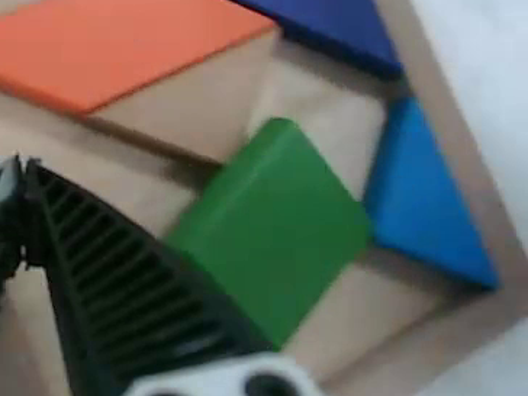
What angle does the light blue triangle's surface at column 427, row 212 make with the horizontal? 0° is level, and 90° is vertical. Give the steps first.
Normal (right, down, forward): x=0.45, y=-0.01, z=-0.89
Up: x=0.45, y=-0.02, z=-0.89
Result: 0°

